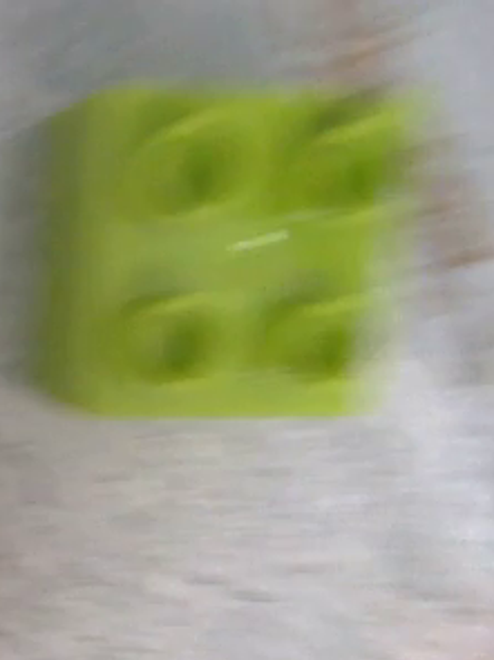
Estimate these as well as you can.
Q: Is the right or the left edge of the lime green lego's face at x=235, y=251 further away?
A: Right
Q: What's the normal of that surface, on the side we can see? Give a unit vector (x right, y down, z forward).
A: x=0.52, y=0.05, z=-0.85
